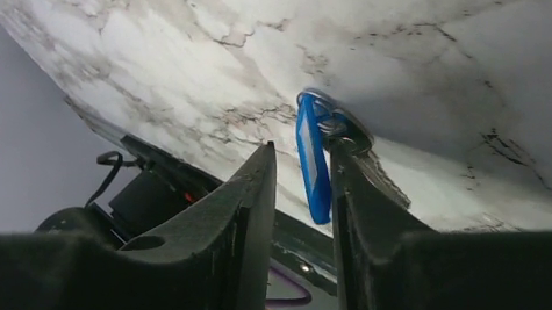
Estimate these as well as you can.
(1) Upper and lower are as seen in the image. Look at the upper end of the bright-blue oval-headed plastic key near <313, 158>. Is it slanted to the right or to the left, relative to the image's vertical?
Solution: Left
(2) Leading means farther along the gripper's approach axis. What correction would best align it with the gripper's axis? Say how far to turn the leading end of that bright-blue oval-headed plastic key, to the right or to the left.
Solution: Turn it right by 9 degrees
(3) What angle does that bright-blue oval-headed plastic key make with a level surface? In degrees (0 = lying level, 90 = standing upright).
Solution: 43 degrees
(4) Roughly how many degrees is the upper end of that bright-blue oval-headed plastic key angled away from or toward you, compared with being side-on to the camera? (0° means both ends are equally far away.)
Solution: Away by 24 degrees
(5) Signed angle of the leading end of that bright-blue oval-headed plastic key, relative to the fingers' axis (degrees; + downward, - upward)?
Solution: -9
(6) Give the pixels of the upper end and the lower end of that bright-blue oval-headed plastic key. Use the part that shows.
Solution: <302, 94> and <325, 223>
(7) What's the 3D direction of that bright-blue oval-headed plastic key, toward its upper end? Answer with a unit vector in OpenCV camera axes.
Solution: x=-0.12, y=-0.90, z=0.42
